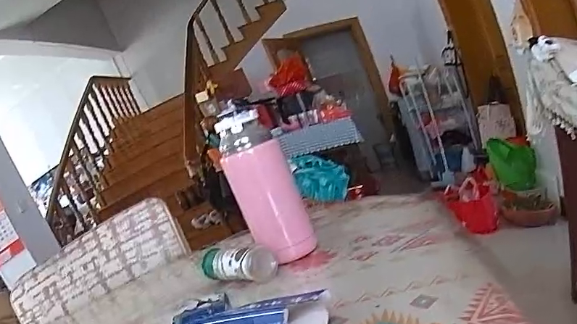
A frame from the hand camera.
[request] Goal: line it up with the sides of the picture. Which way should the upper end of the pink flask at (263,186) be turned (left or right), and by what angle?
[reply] turn it 24° right
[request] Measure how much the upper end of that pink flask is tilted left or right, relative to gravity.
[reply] 2° left
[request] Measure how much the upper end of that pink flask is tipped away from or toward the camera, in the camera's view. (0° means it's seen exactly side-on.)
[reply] 4° toward
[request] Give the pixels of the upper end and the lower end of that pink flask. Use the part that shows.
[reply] (229,114) and (295,259)
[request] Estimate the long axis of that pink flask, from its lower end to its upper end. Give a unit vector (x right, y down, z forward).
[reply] x=-0.37, y=-0.93, z=-0.04
